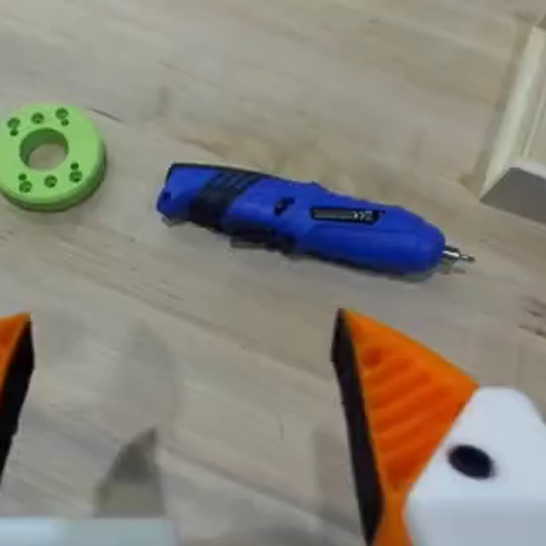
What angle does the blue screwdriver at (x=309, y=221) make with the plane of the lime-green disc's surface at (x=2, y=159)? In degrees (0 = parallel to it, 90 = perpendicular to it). 2 degrees
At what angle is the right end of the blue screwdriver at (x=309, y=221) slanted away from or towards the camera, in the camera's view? away from the camera by 3 degrees
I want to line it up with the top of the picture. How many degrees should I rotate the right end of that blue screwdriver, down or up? turn it up by 14 degrees
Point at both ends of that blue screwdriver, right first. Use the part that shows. (x=472, y=263) and (x=162, y=183)
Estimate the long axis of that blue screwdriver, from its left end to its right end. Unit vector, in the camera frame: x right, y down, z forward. (0.96, 0.27, 0.01)
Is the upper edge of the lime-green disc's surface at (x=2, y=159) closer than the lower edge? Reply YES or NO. NO
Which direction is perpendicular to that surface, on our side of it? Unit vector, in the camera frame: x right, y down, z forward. (0.16, -0.35, -0.92)
